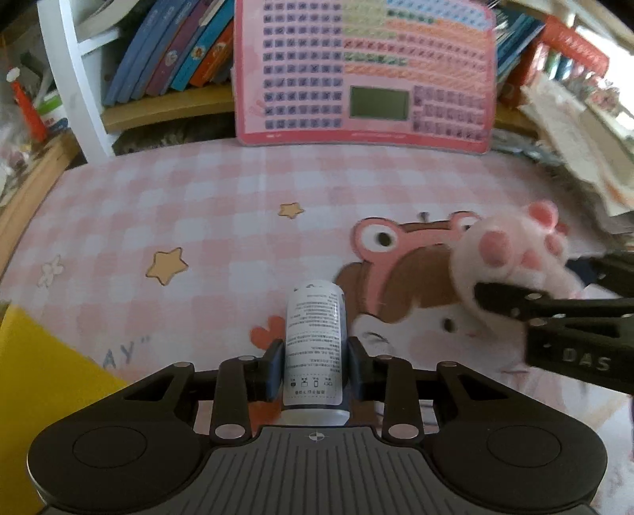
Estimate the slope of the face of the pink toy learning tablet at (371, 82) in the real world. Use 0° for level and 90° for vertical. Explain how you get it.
Normal (right, down, forward): x=0.09, y=0.46, z=-0.89
Up: x=0.03, y=-0.62, z=-0.78
Result: 66°
